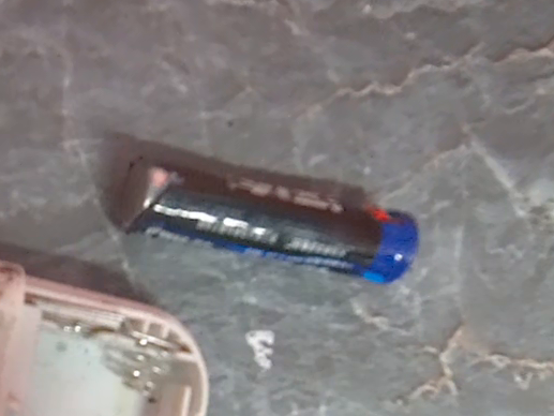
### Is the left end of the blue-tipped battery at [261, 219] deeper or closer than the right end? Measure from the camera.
Closer

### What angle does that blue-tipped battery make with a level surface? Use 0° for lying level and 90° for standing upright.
1 deg

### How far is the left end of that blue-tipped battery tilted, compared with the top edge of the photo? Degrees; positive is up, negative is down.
13

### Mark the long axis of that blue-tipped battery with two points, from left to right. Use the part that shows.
[122, 187] and [415, 255]

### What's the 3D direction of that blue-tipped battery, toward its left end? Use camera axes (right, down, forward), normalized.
[-0.84, -0.23, -0.50]

